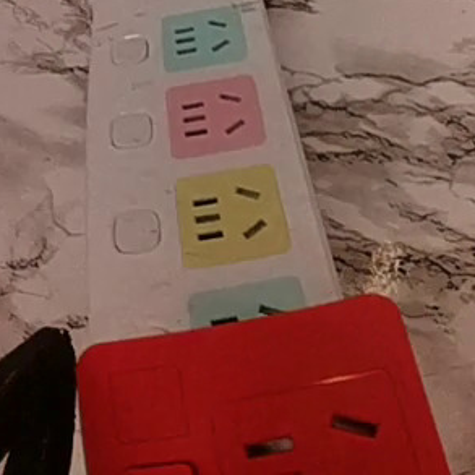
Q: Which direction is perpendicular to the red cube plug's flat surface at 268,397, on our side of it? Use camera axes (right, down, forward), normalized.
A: x=-0.12, y=-0.42, z=-0.90
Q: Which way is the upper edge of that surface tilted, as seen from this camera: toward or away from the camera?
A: away from the camera
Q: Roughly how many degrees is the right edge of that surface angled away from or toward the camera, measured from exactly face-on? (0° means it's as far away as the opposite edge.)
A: 4 deg toward the camera
